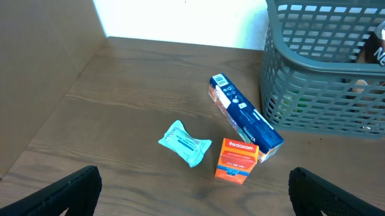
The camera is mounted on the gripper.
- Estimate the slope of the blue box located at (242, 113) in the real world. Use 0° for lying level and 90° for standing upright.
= 2°
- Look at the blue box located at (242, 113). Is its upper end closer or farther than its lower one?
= farther
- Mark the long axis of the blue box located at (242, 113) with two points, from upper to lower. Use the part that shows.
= (210, 78) and (275, 152)
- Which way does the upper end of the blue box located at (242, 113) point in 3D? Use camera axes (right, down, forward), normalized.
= [-0.47, -0.68, 0.56]
